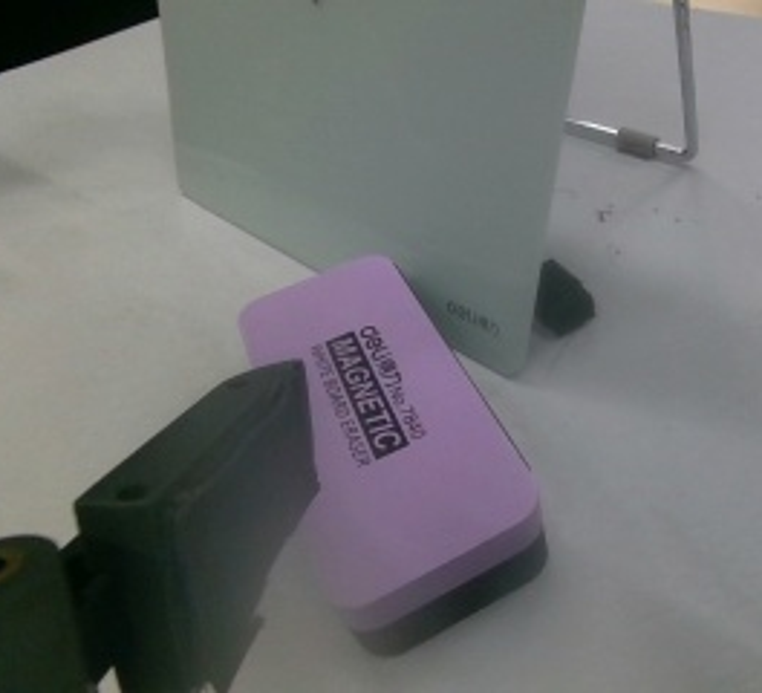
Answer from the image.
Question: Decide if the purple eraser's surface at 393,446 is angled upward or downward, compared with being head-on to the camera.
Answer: Upward

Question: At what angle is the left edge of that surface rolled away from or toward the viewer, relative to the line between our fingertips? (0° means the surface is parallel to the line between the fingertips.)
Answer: 7° away from the viewer

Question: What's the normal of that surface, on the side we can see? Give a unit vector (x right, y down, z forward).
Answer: (-0.27, -0.68, -0.68)

